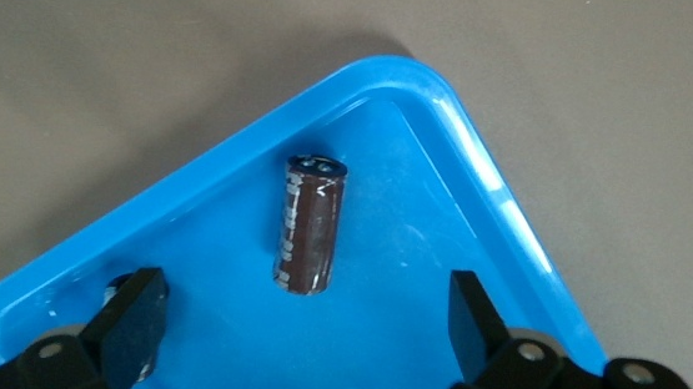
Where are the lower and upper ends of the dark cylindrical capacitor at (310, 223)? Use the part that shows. (300, 293) and (319, 156)
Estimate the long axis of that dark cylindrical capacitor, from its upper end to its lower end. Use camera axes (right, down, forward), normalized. (-0.14, 0.92, 0.36)
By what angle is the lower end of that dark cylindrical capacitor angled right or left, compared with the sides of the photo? 8 degrees left
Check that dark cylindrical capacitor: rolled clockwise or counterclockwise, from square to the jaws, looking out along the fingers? clockwise
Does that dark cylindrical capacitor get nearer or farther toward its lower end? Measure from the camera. farther
